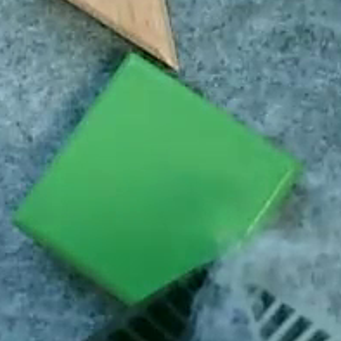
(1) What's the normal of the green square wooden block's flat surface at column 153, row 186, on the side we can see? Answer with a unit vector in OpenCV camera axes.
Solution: x=-0.16, y=-0.10, z=-0.98
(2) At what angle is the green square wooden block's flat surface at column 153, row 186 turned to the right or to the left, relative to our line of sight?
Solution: to the left by 11°
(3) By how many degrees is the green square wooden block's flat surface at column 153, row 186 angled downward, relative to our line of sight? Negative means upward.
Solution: -5
